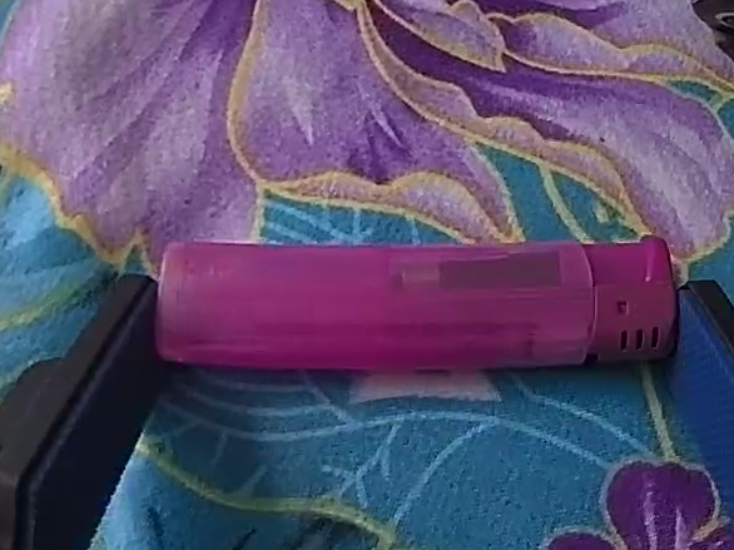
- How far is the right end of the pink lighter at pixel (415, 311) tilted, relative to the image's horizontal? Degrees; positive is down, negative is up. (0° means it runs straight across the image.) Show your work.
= Ends: right (675, 297); left (155, 306)
Result: -1
